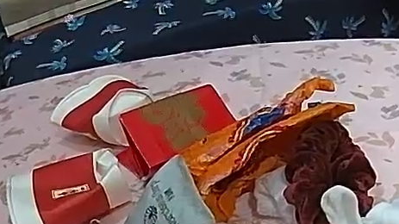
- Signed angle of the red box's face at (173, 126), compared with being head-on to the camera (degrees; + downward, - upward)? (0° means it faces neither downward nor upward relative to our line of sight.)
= -38
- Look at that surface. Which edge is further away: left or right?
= right
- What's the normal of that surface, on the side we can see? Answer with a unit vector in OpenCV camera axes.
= [0.27, -0.61, -0.74]
